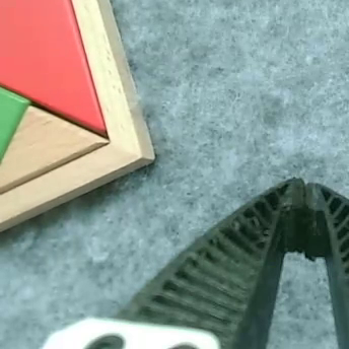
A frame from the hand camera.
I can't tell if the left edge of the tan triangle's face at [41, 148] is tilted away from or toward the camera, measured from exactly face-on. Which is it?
Away.
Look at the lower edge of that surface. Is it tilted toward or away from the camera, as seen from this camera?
Toward.
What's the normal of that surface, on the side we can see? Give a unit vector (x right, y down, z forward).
(-0.44, -0.08, -0.89)
